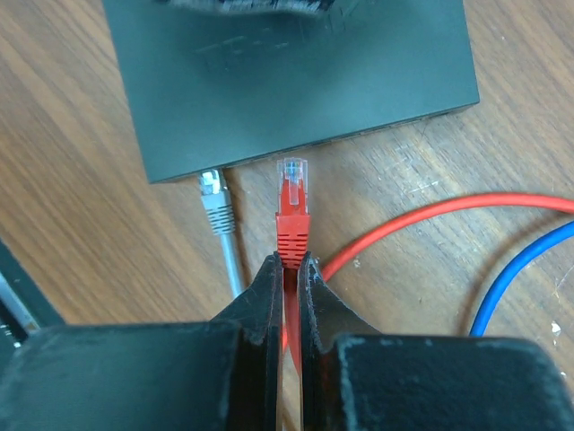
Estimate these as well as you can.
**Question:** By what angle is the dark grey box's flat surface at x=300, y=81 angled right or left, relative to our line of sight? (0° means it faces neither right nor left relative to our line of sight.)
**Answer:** 8 degrees left

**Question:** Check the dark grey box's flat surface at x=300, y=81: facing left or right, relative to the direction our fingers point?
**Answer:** left

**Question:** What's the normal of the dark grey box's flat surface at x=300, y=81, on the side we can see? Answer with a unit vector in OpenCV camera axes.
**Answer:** (-0.17, 0.11, -0.98)

